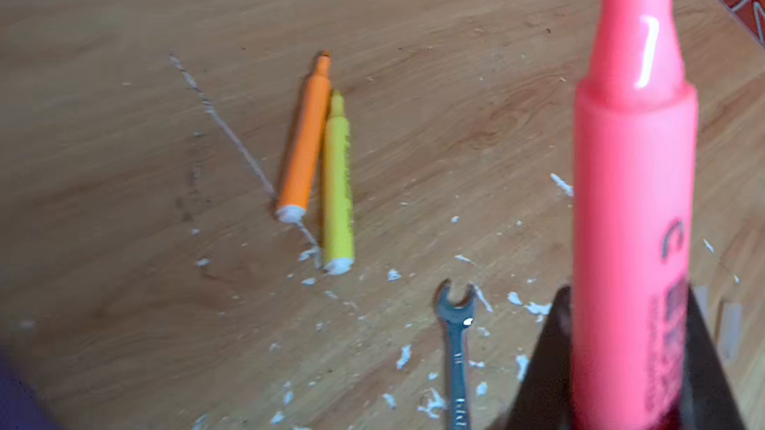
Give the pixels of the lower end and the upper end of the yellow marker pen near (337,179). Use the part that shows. (338,274) and (335,91)
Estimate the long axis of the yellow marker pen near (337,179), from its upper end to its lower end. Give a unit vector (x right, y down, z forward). [0.12, 0.92, -0.38]
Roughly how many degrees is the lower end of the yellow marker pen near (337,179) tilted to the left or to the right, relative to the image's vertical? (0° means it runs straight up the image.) To the right by 1 degree.
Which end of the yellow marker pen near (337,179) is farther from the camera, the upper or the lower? The upper end.
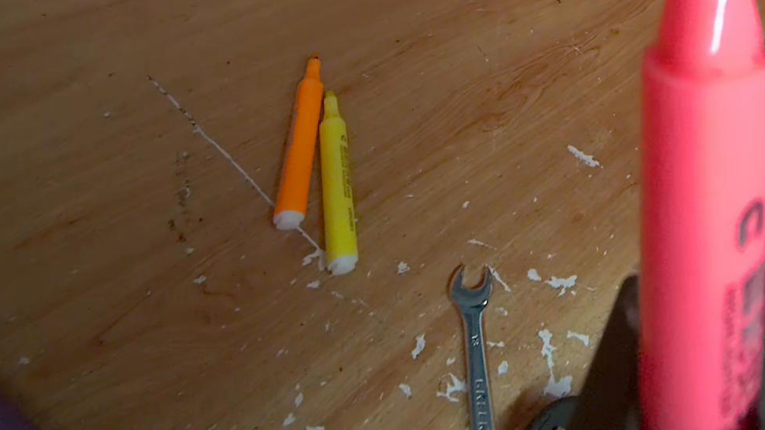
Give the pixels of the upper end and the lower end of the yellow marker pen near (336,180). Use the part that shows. (329,91) and (343,273)
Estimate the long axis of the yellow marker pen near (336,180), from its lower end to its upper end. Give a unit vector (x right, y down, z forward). [-0.18, -0.88, 0.43]
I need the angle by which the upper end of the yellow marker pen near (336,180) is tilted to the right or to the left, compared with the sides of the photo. To the left by 4 degrees.
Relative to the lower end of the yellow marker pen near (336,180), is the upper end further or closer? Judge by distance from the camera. Further.
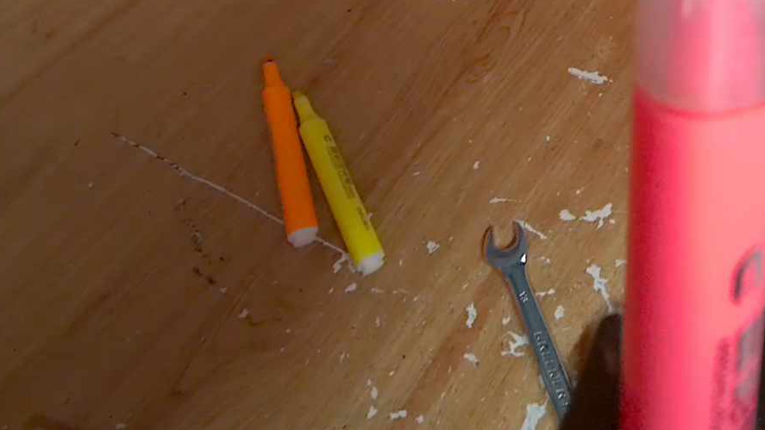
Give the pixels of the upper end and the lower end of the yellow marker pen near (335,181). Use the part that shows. (296,91) and (375,271)
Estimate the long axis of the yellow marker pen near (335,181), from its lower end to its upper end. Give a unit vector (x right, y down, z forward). [-0.43, -0.82, 0.37]
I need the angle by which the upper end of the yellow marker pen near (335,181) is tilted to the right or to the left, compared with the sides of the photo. To the left by 24 degrees.
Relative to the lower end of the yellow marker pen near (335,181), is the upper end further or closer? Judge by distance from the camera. Further.
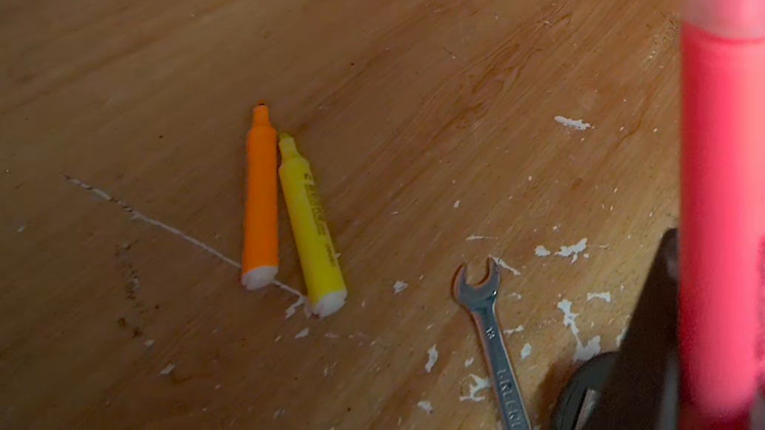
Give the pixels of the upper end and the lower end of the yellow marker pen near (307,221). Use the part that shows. (283,133) and (332,313)
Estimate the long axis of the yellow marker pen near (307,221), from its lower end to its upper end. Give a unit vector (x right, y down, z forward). [-0.35, -0.79, 0.50]
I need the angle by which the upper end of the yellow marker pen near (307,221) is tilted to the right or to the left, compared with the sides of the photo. To the left by 15 degrees.
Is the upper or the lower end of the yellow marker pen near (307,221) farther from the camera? The upper end.
